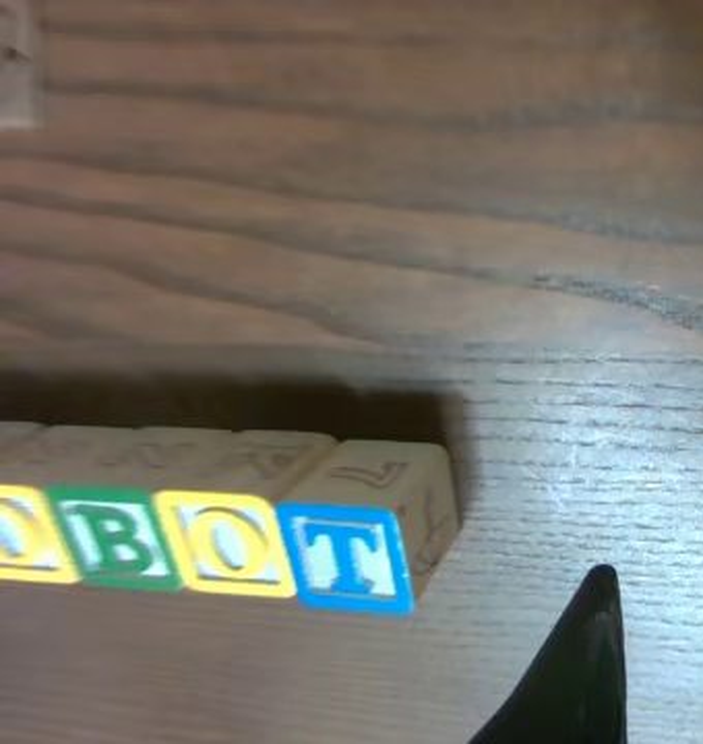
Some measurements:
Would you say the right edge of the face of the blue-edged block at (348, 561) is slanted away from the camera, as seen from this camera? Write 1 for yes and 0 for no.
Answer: 0
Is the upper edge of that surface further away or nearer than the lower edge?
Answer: Nearer
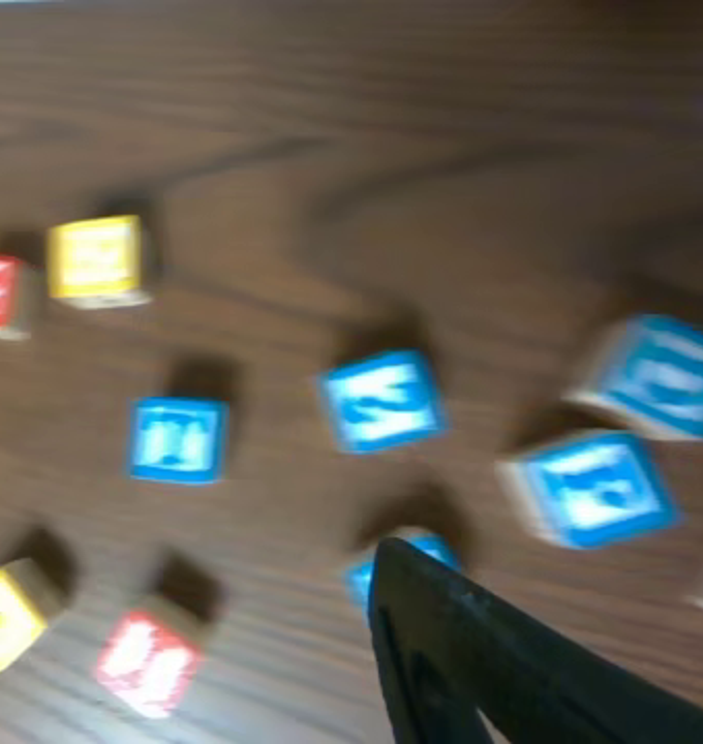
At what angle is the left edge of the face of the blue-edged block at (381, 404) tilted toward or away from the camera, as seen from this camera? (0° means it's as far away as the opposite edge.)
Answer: 5° toward
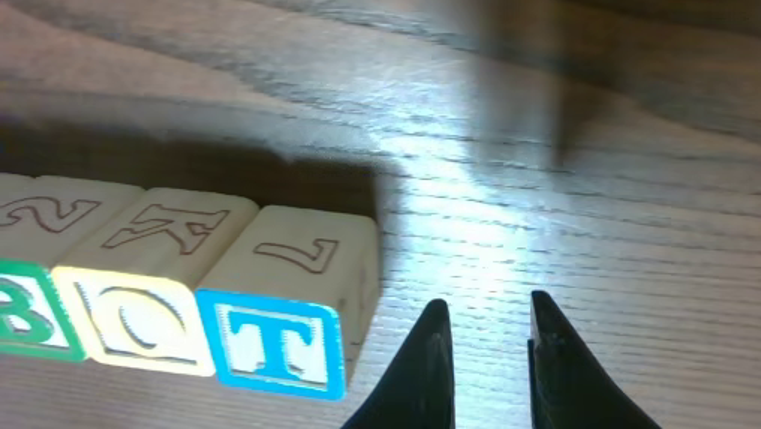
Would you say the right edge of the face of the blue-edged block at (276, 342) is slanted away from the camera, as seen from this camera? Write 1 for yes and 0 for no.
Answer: 0
